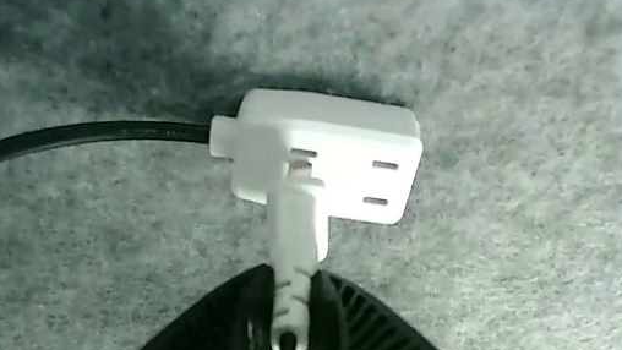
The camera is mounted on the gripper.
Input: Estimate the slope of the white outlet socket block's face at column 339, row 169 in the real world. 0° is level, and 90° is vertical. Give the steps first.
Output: Normal (right, down, forward): x=-0.03, y=0.62, z=-0.78
Up: x=0.04, y=0.57, z=-0.82
Result: 5°
